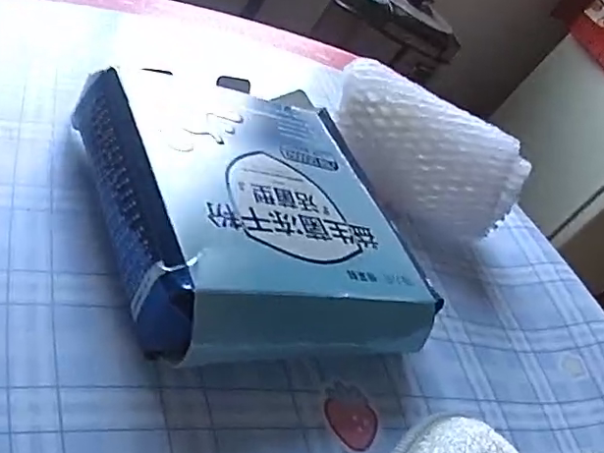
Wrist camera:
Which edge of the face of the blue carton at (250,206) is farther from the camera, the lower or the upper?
The upper edge.
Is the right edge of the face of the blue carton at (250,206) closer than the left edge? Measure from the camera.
No.
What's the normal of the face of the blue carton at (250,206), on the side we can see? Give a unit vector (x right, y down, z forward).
[0.52, -0.68, -0.52]
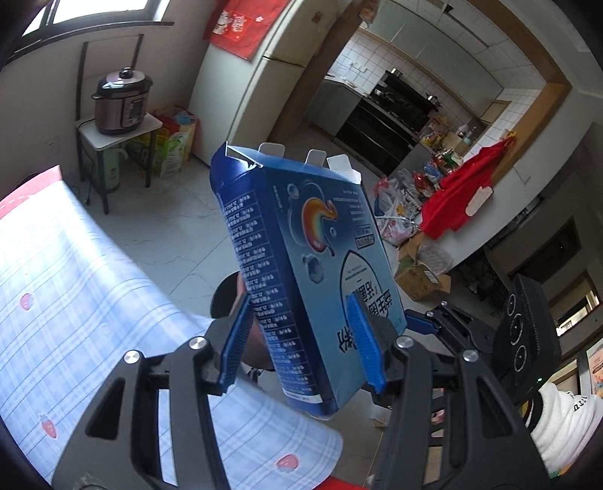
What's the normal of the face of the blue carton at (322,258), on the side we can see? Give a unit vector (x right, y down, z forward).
[0.69, -0.26, -0.67]
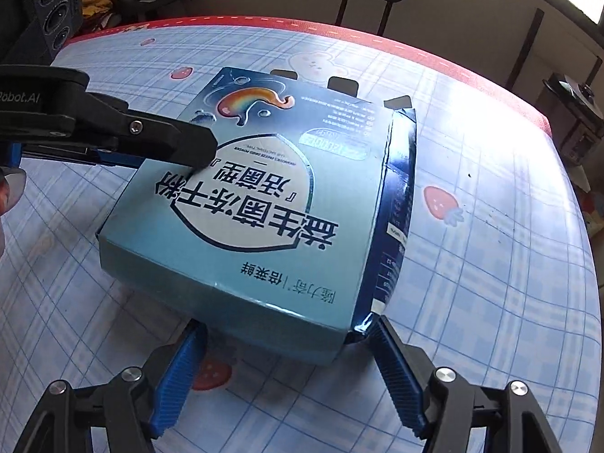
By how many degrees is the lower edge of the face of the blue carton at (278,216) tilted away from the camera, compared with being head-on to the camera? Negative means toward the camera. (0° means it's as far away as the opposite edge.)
-30
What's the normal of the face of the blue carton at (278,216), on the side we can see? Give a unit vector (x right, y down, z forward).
[0.12, -0.47, -0.88]
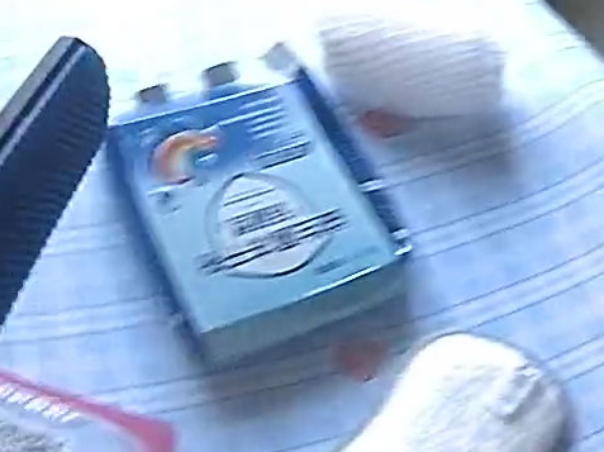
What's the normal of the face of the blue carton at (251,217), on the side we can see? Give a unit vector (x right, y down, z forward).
[0.09, -0.46, -0.88]
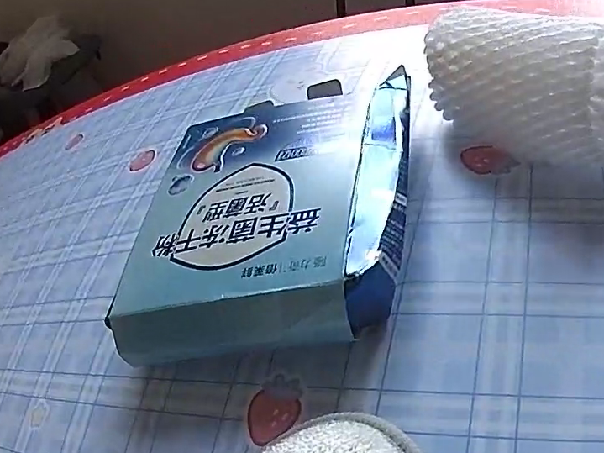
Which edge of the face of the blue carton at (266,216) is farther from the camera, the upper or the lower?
The upper edge.
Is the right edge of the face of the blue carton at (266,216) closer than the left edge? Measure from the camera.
Yes.
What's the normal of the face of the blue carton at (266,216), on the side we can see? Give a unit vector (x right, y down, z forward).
[-0.31, -0.68, -0.66]
